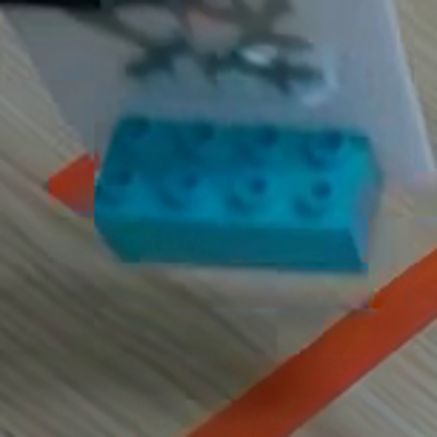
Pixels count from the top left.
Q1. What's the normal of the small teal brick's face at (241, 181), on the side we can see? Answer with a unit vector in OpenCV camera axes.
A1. [-0.32, -0.59, -0.74]

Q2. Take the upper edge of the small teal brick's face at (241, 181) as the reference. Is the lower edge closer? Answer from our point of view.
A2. yep

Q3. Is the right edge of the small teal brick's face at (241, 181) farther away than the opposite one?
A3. nope

